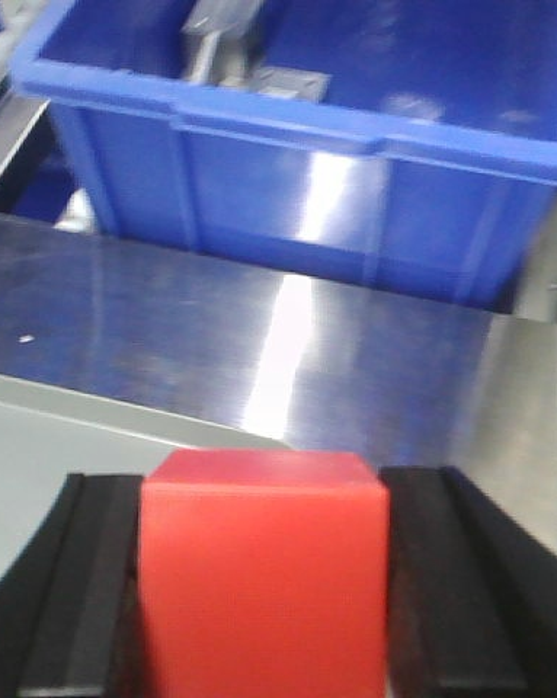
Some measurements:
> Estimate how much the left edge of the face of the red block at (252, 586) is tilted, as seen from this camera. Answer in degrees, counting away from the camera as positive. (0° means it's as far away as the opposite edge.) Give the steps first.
Normal (right, down, forward): (0.06, 0.11, -0.99)
Result: -1
